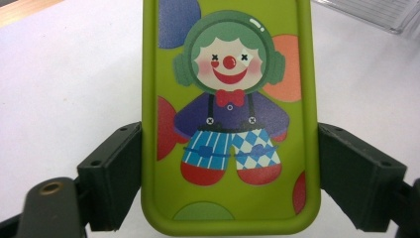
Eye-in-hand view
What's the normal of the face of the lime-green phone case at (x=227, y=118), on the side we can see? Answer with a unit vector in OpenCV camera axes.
[0.01, -0.07, -1.00]

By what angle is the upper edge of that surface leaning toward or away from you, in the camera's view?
Away by 4°

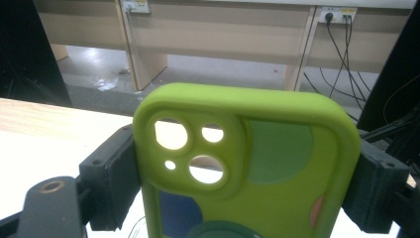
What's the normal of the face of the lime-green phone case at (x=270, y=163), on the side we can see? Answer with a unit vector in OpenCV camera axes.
[-0.16, 0.35, -0.92]

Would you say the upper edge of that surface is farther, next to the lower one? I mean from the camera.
No

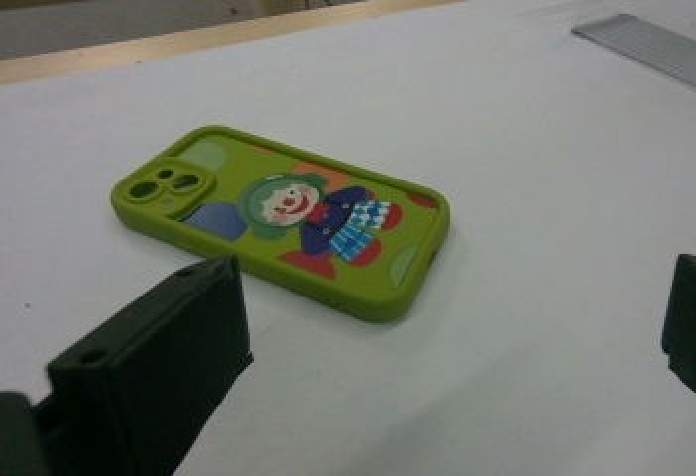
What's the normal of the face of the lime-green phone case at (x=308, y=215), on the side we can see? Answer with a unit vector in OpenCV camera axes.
[-0.05, -0.68, -0.73]

